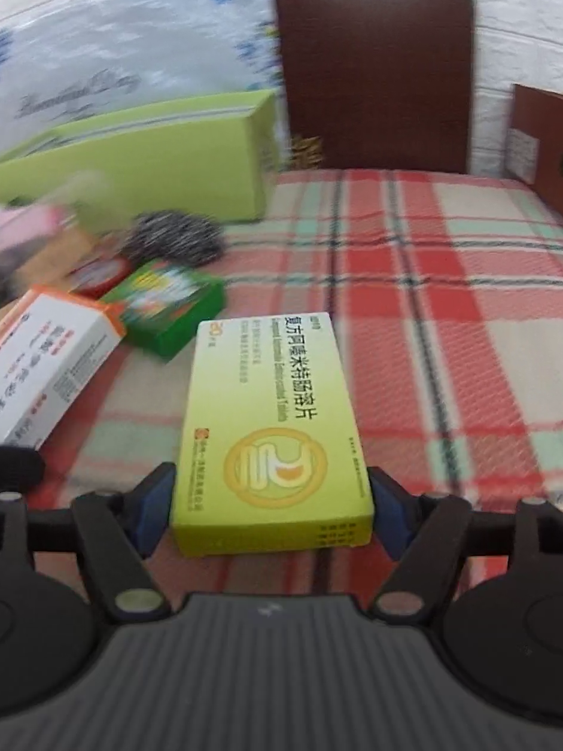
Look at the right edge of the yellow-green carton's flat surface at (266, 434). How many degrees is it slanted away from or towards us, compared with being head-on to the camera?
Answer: 4° towards us
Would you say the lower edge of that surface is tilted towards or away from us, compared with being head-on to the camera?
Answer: towards us
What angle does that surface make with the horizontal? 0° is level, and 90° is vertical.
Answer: 3°
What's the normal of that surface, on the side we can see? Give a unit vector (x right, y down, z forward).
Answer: (-0.04, -0.72, -0.69)
